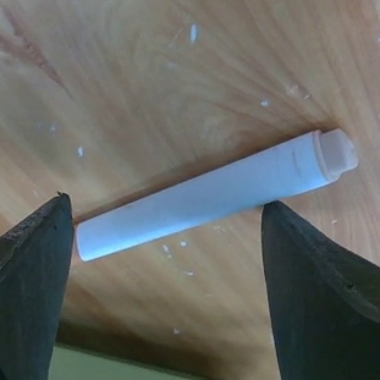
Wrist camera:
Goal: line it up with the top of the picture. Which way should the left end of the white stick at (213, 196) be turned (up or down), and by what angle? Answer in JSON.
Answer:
{"turn": "up", "degrees": 20}
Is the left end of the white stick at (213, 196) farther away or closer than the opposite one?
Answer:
farther away
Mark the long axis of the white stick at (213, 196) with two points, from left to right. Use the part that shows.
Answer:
(75, 246) and (354, 145)
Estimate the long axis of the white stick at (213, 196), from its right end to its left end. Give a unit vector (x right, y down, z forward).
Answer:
x=-0.77, y=0.29, z=0.56
